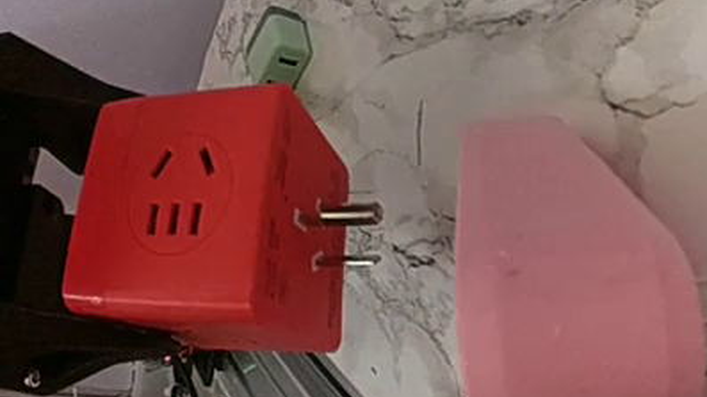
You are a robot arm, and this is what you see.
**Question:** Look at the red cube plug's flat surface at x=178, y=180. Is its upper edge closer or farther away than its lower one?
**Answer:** Farther away

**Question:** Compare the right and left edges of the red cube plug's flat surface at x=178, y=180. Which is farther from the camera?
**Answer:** The left edge

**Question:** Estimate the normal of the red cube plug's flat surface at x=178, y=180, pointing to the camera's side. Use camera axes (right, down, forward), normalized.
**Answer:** (-0.29, -0.35, -0.89)

